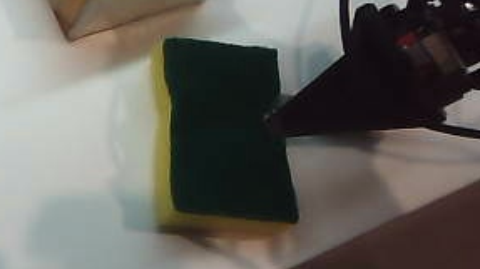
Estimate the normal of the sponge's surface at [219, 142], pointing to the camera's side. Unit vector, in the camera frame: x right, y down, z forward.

[0.43, -0.34, -0.83]

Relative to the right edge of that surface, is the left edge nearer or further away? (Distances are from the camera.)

nearer

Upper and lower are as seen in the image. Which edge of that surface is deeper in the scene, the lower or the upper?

upper

